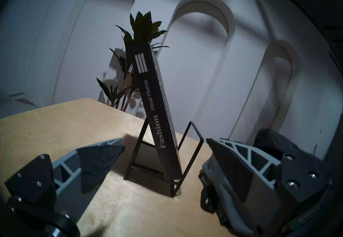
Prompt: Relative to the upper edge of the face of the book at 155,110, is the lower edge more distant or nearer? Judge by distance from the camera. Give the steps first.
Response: Normal (right, down, forward): (0.02, 0.26, -0.96)
Result: more distant

